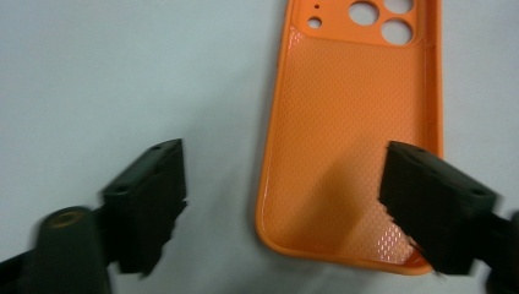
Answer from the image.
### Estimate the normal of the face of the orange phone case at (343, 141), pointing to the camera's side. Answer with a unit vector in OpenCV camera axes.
x=-0.02, y=-0.28, z=-0.96

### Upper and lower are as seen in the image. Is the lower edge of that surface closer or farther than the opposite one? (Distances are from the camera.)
Closer.

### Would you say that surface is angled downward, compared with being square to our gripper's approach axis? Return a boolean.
False

